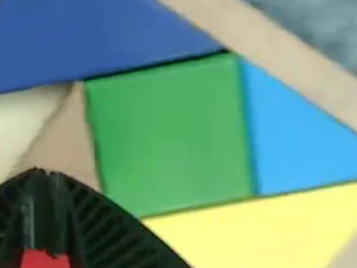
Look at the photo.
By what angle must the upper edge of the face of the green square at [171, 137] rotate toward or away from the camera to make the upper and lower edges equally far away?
Turn it 19 degrees away from the camera

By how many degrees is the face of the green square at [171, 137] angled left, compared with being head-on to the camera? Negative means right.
-9

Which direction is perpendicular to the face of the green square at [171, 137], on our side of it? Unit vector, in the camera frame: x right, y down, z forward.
x=0.16, y=0.31, z=-0.94

